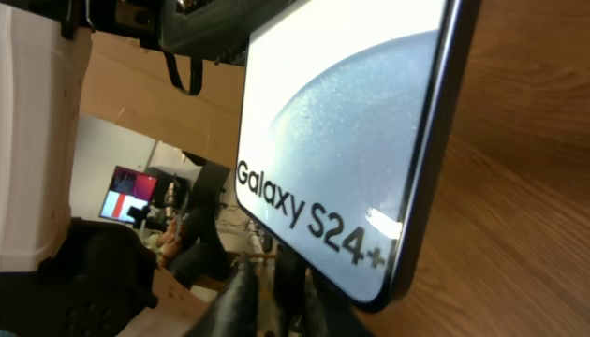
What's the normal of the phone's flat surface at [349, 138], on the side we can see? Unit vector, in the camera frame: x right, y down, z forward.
[-0.79, -0.01, -0.61]
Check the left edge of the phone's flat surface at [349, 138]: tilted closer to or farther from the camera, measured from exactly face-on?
farther
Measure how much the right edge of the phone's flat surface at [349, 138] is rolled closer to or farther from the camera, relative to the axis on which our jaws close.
closer by 53°
